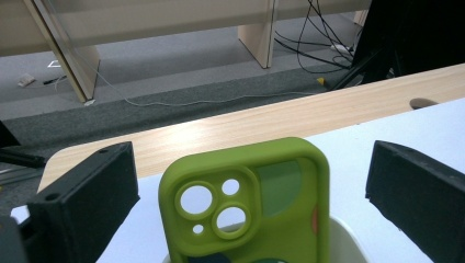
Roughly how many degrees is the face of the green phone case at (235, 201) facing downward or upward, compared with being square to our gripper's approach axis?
2° up.

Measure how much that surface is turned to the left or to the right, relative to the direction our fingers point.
11° right.

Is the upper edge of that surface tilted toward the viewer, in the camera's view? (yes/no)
Yes.

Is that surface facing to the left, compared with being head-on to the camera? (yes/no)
No.

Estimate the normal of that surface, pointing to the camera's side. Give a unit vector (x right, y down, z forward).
(0.19, 0.27, -0.95)

